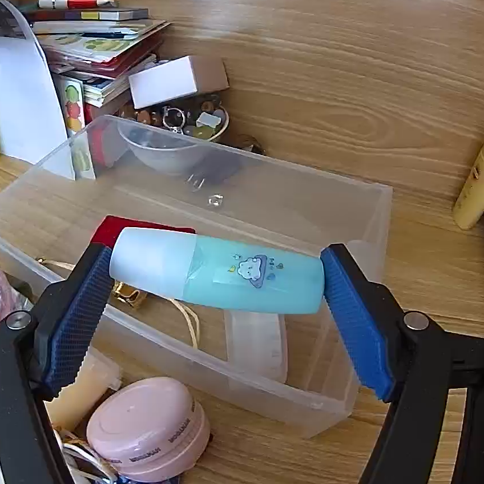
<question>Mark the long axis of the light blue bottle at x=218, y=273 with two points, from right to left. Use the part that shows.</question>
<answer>x=325, y=289 and x=112, y=250</answer>
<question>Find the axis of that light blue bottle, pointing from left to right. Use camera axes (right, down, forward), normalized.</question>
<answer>x=0.98, y=0.17, z=0.03</answer>
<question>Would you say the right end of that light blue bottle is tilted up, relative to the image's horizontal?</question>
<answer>no</answer>
